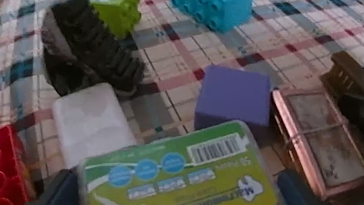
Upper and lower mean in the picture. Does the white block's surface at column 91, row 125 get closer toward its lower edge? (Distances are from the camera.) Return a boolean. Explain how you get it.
Normal (right, down, forward): x=0.00, y=-0.66, z=-0.75
Result: True
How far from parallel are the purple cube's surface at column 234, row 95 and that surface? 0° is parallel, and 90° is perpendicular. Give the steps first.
Normal (right, down, forward): x=0.00, y=-0.65, z=-0.76
Other normal: x=0.00, y=-0.66, z=-0.75
Result: 1 degree
